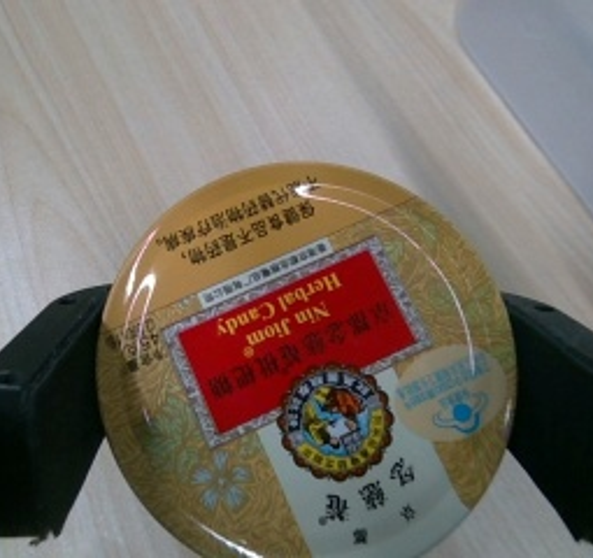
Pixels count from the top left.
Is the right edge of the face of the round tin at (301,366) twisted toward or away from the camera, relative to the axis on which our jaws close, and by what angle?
0°
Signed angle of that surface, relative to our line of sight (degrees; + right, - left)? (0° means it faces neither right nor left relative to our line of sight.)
6
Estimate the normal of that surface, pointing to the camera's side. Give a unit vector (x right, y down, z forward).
x=0.10, y=-0.19, z=-0.98
